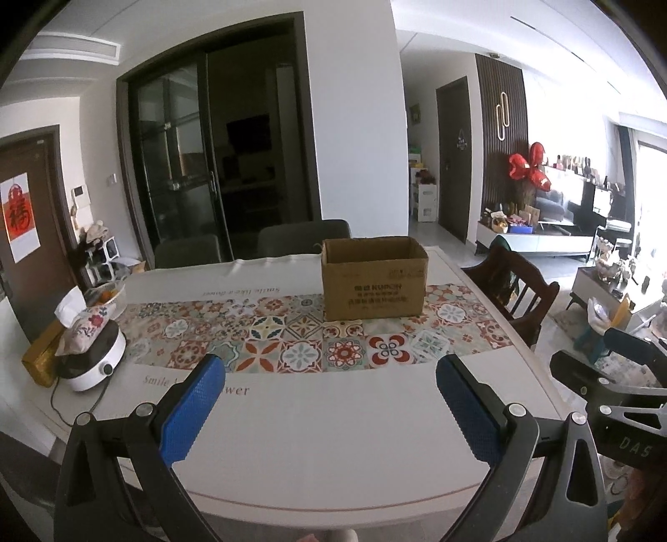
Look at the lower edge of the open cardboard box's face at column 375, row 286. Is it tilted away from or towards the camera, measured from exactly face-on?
Away.
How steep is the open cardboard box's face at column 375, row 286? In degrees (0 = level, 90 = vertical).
89 degrees.
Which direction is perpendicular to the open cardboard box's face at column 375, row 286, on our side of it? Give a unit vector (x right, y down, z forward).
(-0.02, 0.46, -0.89)
